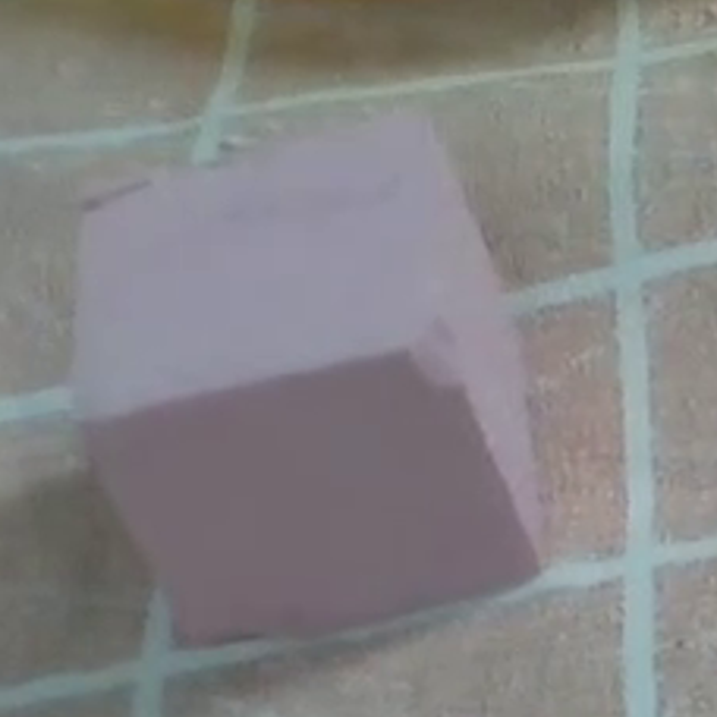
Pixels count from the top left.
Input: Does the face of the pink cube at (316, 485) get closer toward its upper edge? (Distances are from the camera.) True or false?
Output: True.
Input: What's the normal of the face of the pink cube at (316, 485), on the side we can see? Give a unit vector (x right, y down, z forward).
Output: (0.00, 0.70, -0.71)
